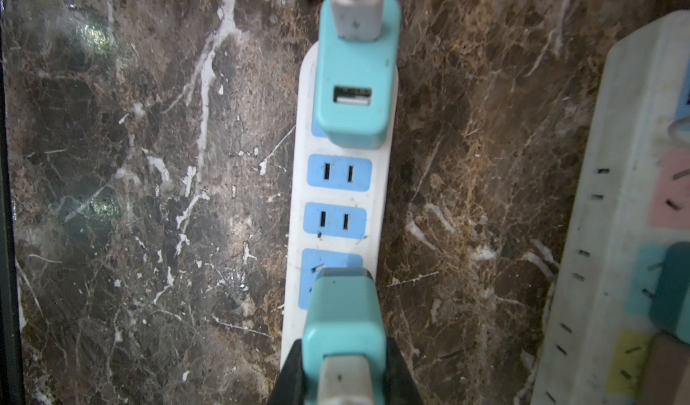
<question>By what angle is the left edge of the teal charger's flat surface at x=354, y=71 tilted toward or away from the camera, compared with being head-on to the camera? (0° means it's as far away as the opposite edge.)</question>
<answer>away by 3 deg</answer>
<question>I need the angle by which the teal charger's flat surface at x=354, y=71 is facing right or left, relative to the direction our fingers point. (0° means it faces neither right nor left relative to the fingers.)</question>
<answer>left by 6 deg</answer>
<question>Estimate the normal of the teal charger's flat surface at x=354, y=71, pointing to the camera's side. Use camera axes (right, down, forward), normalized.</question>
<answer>x=-0.09, y=0.17, z=-0.98</answer>
